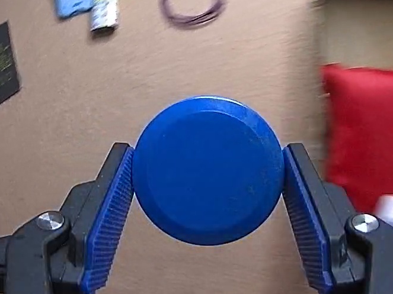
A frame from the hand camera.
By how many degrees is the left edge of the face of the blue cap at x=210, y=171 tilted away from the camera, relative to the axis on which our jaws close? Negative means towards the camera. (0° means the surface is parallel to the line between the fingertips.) 6
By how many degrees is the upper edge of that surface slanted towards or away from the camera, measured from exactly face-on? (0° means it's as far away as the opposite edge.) 7° towards the camera
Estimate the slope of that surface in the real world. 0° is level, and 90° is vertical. 18°
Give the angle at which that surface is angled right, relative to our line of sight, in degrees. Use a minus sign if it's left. -6
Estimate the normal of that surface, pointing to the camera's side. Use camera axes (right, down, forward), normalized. x=-0.13, y=0.05, z=-0.99
